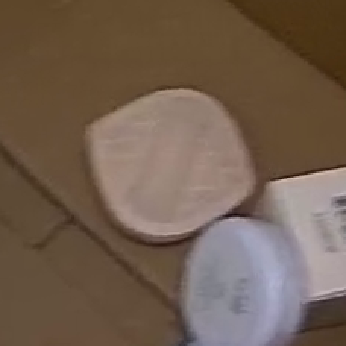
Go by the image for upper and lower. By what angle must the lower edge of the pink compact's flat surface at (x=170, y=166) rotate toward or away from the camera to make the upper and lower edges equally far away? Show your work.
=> Normal (right, down, forward): (0.08, -0.41, -0.91)
Result: turn it away from the camera by 25 deg
